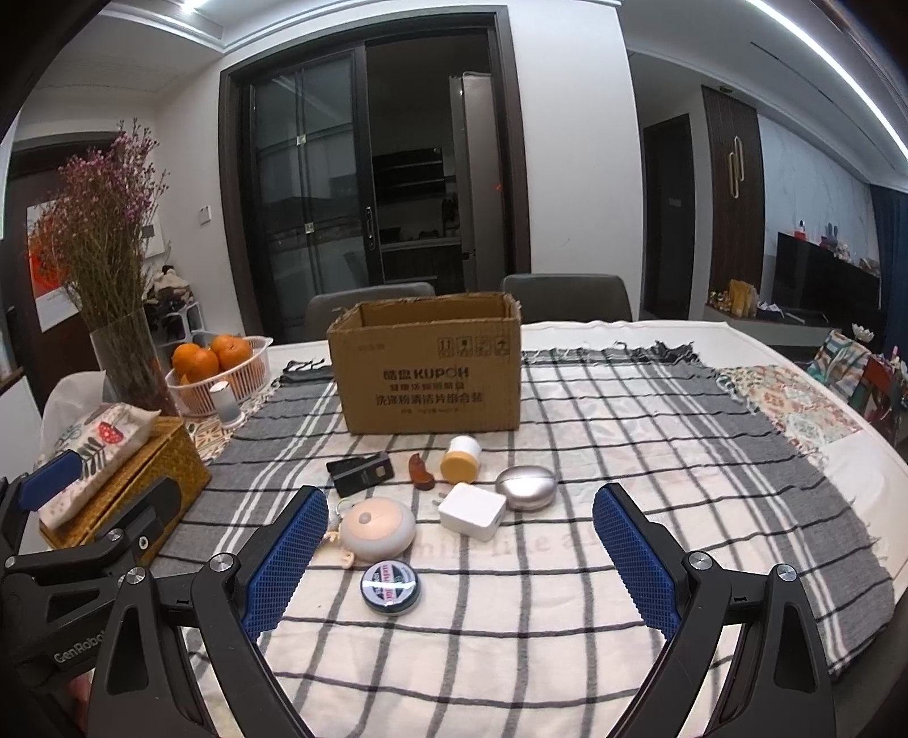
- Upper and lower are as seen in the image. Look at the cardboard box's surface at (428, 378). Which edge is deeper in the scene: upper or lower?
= Lower.
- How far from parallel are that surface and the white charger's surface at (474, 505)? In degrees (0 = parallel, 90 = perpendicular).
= 90 deg.
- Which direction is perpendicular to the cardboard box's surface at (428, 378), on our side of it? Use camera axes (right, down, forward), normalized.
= (-0.07, 0.43, -0.90)
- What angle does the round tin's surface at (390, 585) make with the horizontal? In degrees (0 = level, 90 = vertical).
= 1 deg.
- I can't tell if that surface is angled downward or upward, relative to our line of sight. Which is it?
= Up.
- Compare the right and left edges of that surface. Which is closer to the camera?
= Right.
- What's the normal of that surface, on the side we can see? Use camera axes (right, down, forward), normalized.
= (-0.09, -0.90, -0.43)
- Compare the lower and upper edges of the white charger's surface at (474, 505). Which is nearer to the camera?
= Lower.
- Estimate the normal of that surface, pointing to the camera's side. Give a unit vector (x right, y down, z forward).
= (-0.09, -0.91, -0.41)
